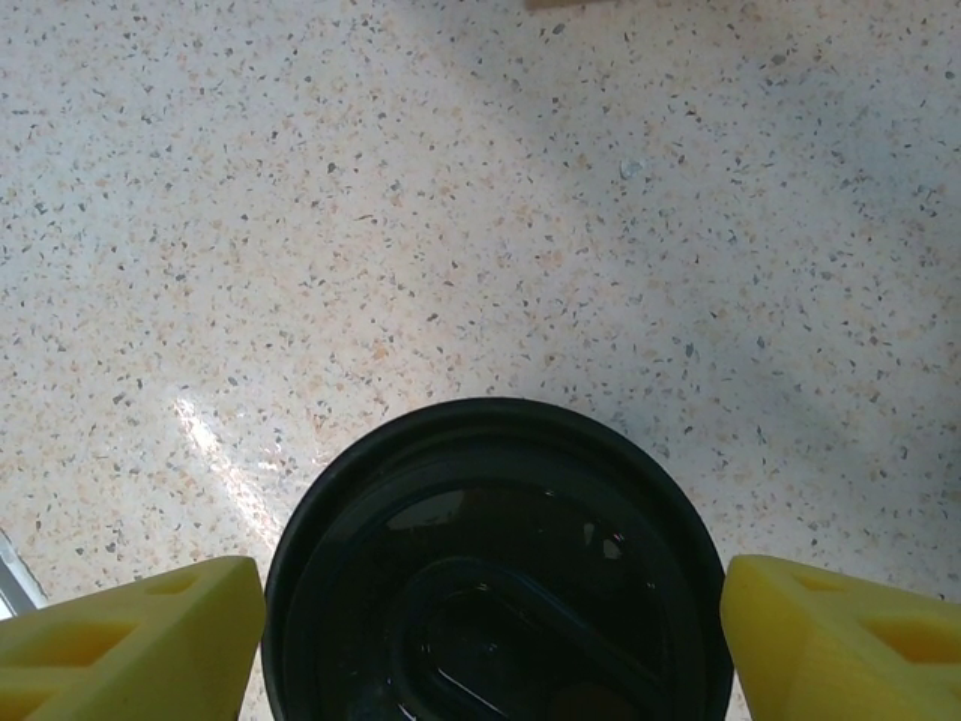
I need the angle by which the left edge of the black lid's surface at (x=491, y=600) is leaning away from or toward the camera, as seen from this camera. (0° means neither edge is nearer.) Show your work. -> Normal (right, down, forward): (-0.05, 0.00, -1.00)
Result: 2 degrees away from the camera
